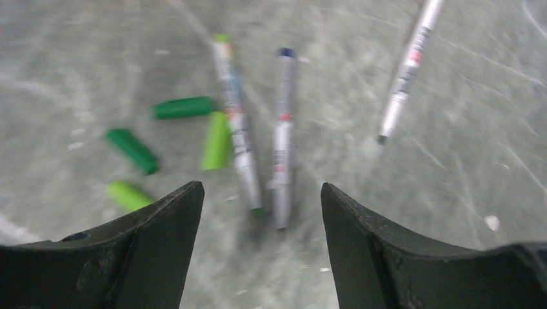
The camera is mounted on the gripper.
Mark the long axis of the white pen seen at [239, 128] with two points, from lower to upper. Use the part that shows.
[257, 215] and [219, 34]
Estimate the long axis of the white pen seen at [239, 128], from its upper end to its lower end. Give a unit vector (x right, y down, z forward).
[0.21, 0.97, -0.13]
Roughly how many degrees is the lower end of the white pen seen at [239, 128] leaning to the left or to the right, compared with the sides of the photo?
12 degrees to the right.
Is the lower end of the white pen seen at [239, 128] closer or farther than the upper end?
Closer.
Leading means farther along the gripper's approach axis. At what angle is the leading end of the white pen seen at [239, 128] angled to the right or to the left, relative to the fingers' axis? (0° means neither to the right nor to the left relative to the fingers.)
15 degrees to the left.
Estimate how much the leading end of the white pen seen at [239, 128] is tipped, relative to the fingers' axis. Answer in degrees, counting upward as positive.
32
